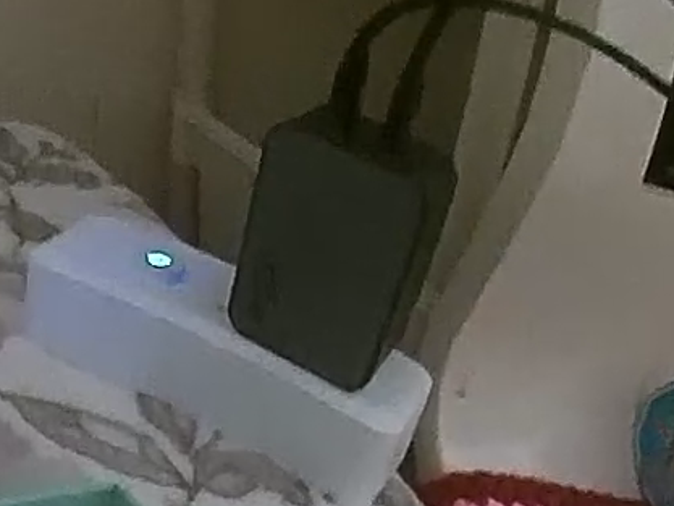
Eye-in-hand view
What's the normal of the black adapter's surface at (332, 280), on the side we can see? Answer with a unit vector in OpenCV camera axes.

(-0.31, 0.33, -0.89)

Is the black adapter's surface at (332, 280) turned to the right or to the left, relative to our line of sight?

Left

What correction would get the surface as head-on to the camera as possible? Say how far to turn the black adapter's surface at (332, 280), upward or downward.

Turn it up by 22 degrees

